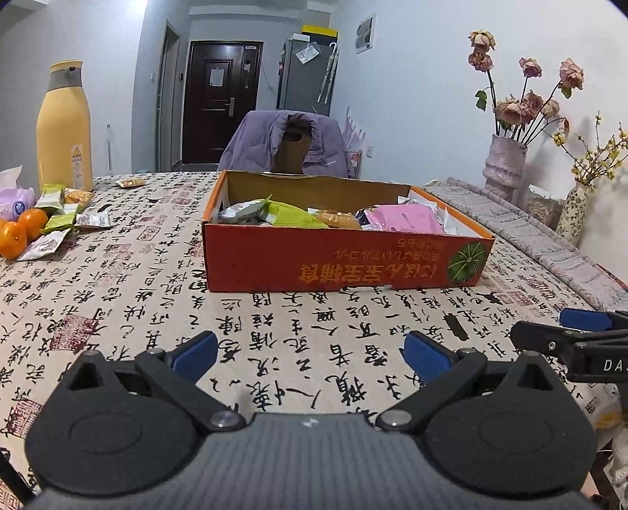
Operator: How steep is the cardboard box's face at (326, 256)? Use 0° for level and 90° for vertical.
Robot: 87°.
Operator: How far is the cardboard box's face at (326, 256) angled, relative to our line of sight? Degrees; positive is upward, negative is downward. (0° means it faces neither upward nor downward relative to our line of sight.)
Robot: -32
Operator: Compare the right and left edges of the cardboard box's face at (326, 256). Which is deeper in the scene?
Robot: Right.
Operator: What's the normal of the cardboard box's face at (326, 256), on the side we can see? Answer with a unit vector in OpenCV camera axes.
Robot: [0.19, 0.52, -0.83]
